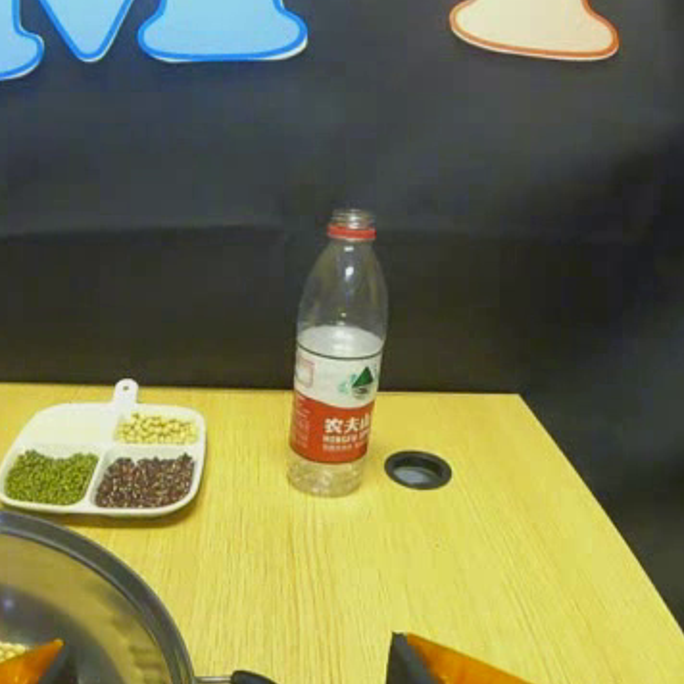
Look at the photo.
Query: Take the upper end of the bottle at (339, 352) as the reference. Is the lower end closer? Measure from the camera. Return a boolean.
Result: false
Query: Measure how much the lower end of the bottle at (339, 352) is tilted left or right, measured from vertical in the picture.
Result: left by 6 deg
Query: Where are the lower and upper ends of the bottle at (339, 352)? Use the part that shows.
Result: (322, 495) and (350, 209)
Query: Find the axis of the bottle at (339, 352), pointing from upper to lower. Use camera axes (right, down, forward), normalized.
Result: [-0.09, 0.98, 0.18]
